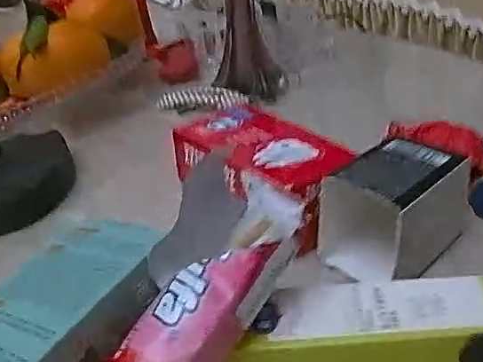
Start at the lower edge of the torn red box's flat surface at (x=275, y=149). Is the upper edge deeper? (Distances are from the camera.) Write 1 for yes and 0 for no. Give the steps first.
Normal (right, down, forward): (-0.13, -0.88, -0.46)
Result: 1
